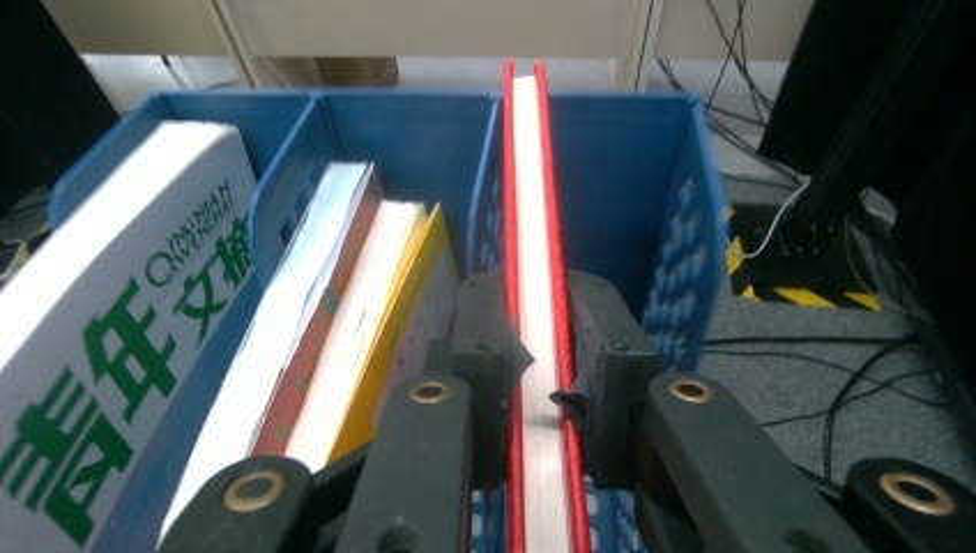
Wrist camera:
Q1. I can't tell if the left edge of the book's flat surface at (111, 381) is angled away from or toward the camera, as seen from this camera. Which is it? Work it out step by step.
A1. Normal (right, down, forward): [0.99, 0.04, -0.13]
Result: Toward the camera.

